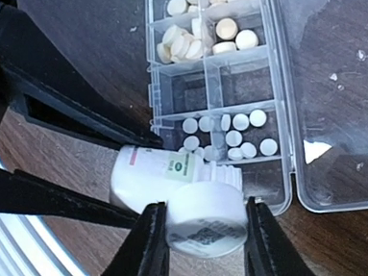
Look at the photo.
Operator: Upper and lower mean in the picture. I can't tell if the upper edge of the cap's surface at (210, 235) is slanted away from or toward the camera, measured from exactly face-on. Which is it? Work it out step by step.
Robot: Normal (right, down, forward): [0.02, 0.65, -0.76]
Result: Toward
